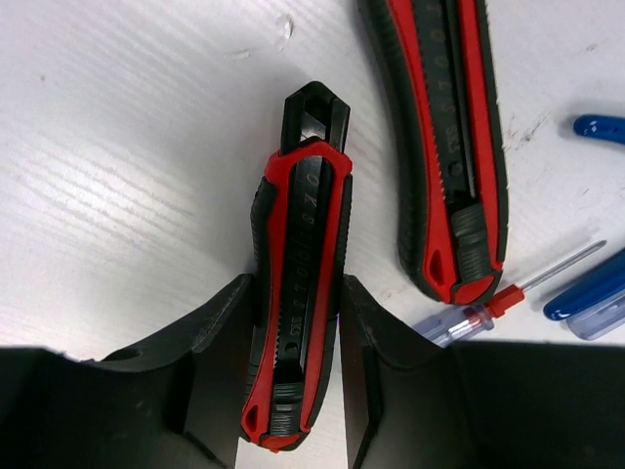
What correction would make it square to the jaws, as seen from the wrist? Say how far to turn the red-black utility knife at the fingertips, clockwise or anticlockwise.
turn it 7 deg anticlockwise
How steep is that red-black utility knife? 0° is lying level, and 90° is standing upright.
2 deg
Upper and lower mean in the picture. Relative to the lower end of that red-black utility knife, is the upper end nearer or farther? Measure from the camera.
nearer
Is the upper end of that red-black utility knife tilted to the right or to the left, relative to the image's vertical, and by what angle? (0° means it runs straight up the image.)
6 deg to the right
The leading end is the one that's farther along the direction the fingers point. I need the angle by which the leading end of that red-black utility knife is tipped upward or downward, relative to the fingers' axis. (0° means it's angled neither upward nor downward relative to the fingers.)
63 deg upward
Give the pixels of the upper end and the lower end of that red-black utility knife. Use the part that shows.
(321,82) and (280,452)
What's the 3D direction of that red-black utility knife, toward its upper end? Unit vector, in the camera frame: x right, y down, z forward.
(0.11, -0.92, -0.38)
